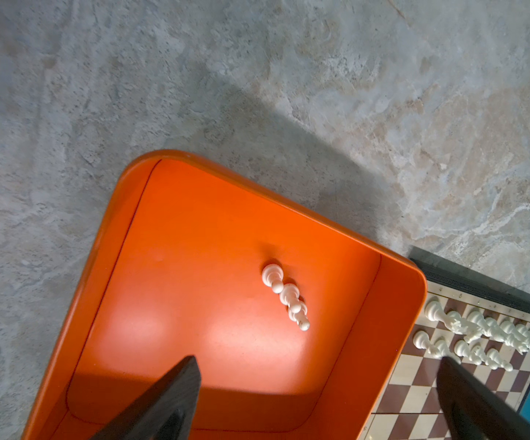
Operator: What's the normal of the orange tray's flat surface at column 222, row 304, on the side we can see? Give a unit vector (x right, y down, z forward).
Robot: x=0.15, y=0.22, z=-0.96
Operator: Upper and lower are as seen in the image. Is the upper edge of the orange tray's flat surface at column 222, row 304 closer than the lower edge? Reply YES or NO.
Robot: YES
